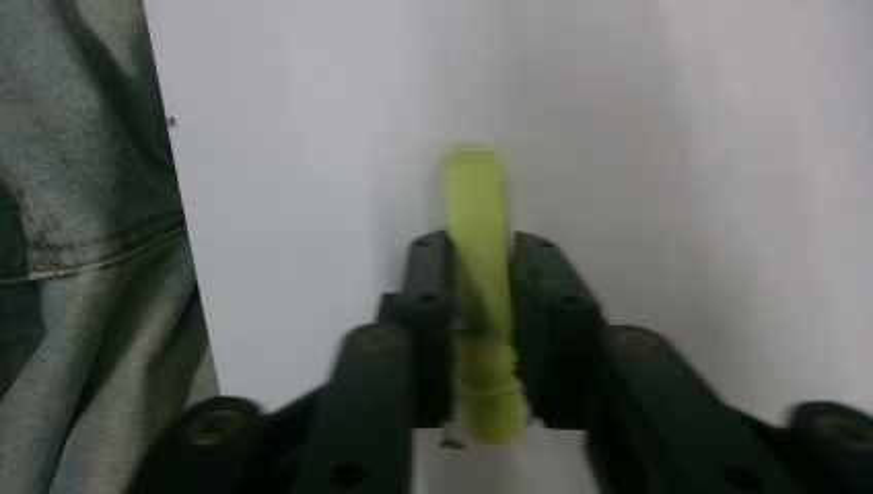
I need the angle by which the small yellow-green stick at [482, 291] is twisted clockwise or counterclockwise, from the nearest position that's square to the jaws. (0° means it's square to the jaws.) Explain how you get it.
Ends: upper [470, 147]; lower [494, 443]
Axis, lower to upper (right, down, forward): [-0.09, -0.99, -0.07]
Fingers: [-0.01, -0.30, 0.96]
Result: counterclockwise by 5°

